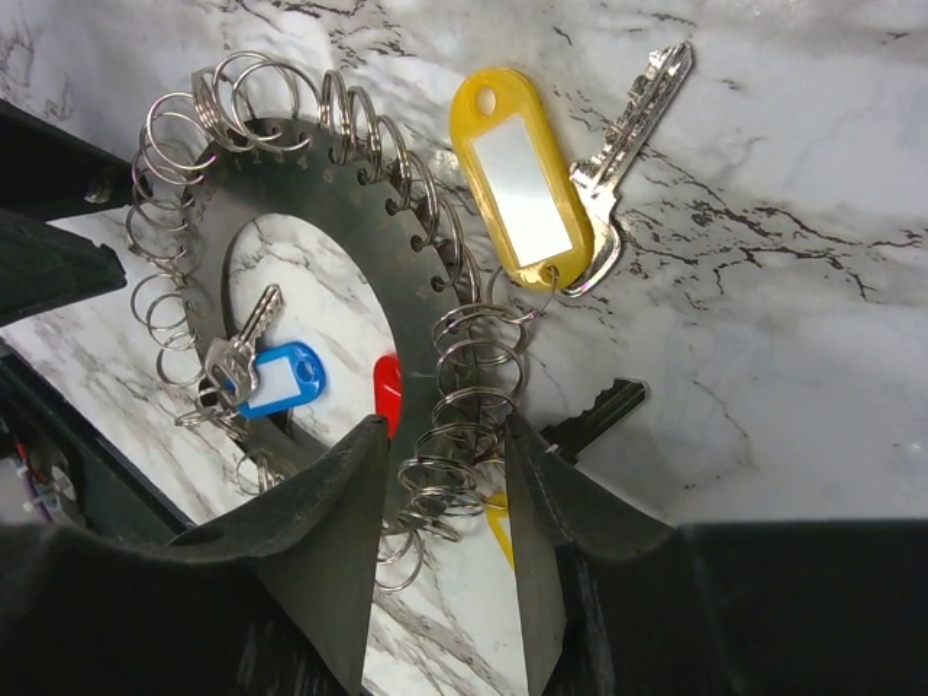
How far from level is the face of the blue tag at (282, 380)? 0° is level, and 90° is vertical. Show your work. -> Normal (right, down, forward): x=-0.48, y=0.28, z=-0.84
Up: x=-0.56, y=0.38, z=-0.74
Result: 9 degrees
